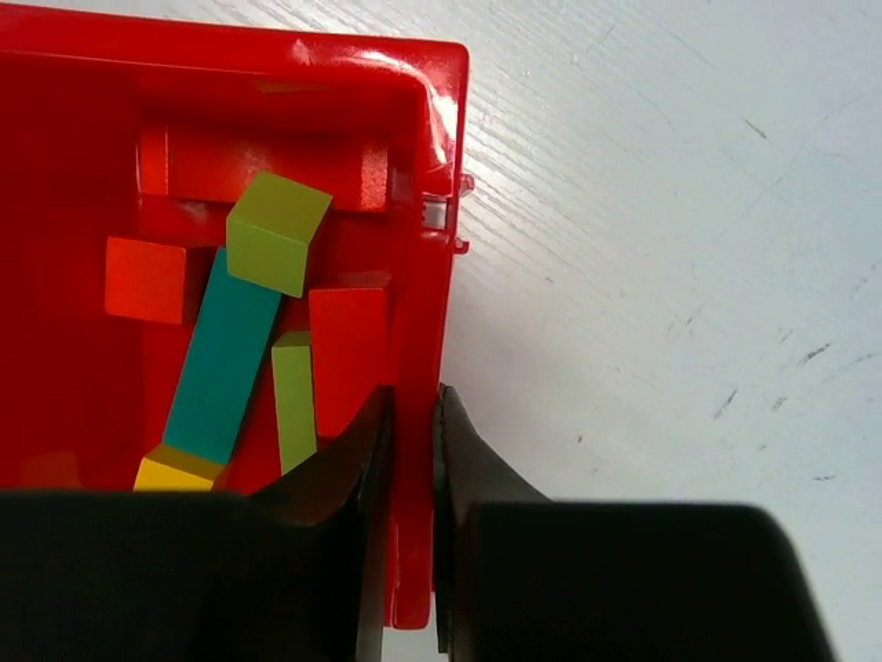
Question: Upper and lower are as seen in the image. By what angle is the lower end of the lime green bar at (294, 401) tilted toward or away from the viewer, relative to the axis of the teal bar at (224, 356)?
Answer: 0°

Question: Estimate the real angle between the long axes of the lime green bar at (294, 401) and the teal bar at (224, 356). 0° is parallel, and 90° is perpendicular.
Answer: 21°

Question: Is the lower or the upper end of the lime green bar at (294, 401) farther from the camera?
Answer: the lower end

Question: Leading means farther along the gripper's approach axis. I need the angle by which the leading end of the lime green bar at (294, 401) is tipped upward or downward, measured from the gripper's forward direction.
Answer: upward by 55°

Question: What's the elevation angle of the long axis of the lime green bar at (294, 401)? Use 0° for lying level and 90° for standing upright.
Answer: 4°

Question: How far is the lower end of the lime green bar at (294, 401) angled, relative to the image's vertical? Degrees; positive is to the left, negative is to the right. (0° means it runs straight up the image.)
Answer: -4

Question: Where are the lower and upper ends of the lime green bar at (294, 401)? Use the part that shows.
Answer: (300, 472) and (289, 332)

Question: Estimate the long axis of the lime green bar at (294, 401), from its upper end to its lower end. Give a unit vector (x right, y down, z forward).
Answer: [-0.01, 0.96, 0.26]

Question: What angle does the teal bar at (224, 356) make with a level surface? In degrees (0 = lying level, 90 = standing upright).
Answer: 1°

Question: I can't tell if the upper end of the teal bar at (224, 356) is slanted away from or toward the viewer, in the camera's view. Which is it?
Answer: toward the viewer

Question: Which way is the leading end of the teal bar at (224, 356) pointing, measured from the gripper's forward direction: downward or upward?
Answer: upward

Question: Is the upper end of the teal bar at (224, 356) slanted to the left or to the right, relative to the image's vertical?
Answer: to the right

